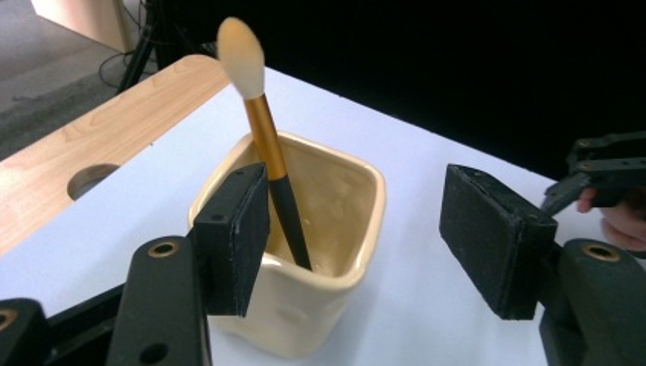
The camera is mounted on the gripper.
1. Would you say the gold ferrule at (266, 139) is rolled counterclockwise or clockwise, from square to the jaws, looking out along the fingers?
CCW
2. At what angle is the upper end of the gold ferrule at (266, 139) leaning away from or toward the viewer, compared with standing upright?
19 degrees away
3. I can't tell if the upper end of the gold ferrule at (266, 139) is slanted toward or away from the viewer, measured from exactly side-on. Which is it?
toward
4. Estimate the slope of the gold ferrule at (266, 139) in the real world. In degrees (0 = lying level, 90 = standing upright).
62 degrees
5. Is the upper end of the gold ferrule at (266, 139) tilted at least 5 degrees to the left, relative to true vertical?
yep
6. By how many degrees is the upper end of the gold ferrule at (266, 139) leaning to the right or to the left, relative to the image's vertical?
18 degrees left
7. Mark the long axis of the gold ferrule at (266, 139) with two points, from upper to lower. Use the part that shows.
(252, 98) and (279, 178)
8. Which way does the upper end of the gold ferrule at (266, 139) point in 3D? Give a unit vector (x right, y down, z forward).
[-0.21, -0.84, -0.50]
